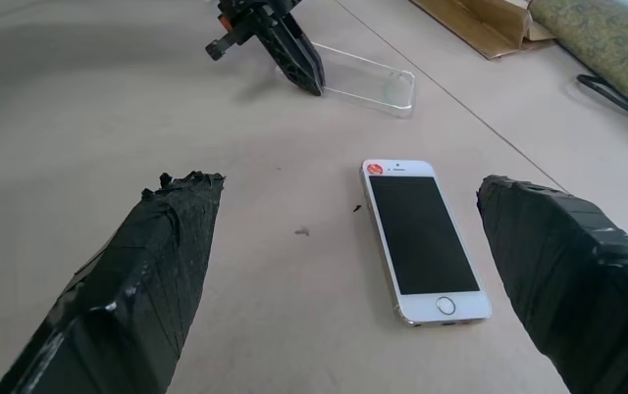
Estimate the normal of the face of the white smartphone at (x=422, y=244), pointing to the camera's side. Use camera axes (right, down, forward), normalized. x=0.16, y=-0.60, z=-0.78
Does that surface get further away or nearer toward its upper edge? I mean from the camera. further away
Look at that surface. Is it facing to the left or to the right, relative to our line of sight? to the right
